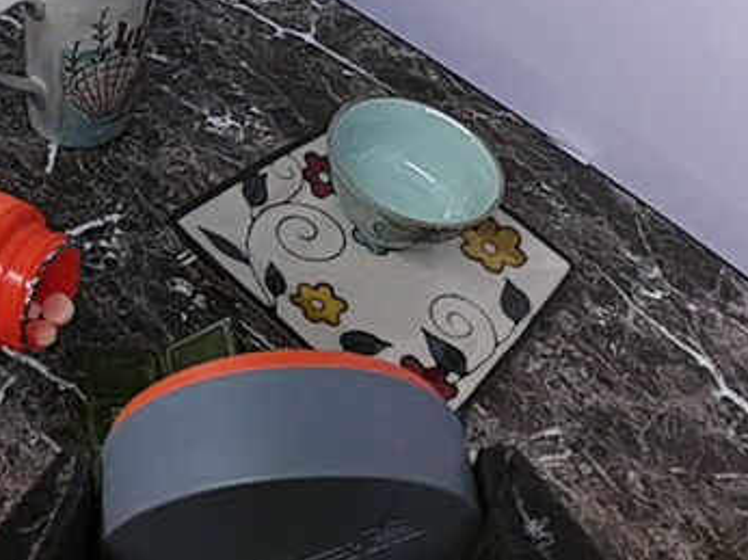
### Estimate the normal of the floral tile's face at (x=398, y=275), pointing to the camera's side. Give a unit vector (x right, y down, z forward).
[0.30, -0.62, -0.73]

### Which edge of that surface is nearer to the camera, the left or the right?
The left edge

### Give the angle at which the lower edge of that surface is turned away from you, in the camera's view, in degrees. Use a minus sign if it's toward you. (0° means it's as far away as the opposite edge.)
-41

